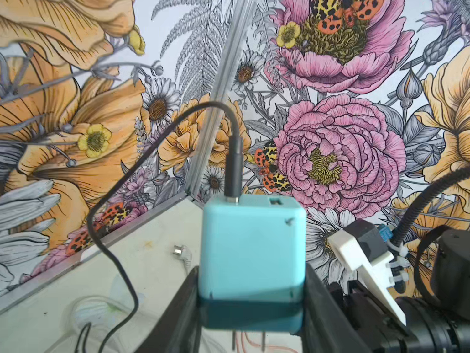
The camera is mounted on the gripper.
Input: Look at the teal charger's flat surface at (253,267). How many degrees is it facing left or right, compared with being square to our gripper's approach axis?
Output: 1 degree left
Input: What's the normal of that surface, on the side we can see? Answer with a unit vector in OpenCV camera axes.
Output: (-0.09, 0.06, -0.99)
